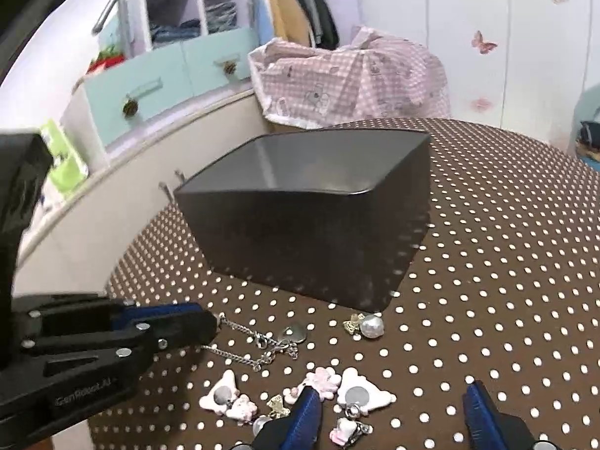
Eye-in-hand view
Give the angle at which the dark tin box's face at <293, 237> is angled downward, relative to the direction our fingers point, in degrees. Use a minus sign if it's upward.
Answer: 36
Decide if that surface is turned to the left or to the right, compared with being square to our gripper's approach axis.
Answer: left
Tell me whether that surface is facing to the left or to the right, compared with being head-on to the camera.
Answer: left
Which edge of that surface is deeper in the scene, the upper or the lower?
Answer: lower
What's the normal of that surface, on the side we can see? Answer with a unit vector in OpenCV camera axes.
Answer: (-0.55, 0.53, -0.65)
